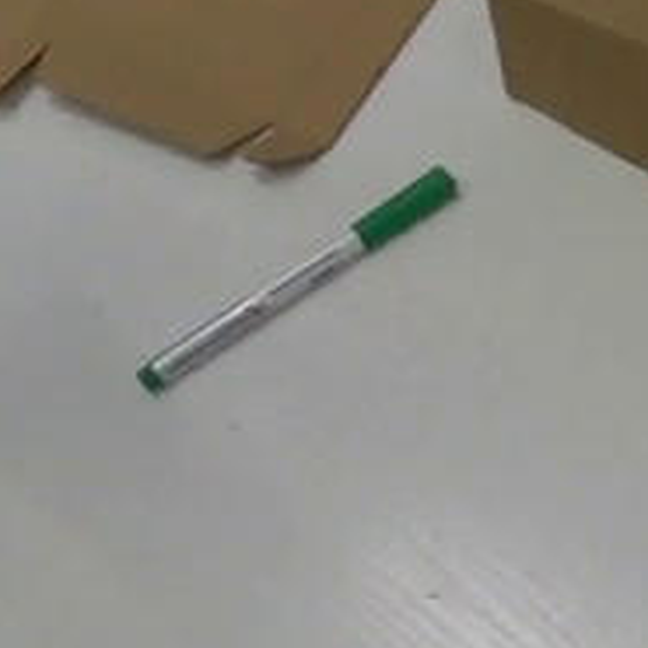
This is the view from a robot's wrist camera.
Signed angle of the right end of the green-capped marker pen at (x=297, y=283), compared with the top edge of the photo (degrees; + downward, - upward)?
-34
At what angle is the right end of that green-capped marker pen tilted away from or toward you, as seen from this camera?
toward by 1°
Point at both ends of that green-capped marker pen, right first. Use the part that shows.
(x=454, y=179) and (x=144, y=385)
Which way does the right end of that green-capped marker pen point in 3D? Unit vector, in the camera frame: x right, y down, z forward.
[0.84, -0.54, -0.02]
